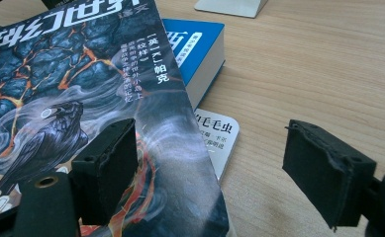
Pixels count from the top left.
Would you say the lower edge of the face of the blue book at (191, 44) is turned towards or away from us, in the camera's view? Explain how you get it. Normal (right, down, forward): (-0.16, -0.56, -0.82)
Result: Towards us.
